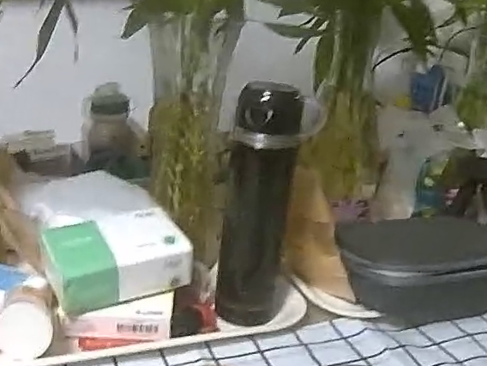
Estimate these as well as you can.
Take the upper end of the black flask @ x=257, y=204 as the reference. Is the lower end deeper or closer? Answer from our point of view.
Deeper

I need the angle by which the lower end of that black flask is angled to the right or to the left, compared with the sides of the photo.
To the left by 8°

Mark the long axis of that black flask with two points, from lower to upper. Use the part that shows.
x=242, y=325 and x=274, y=83

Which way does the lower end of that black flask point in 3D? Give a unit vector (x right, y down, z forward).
[-0.12, 0.95, 0.31]

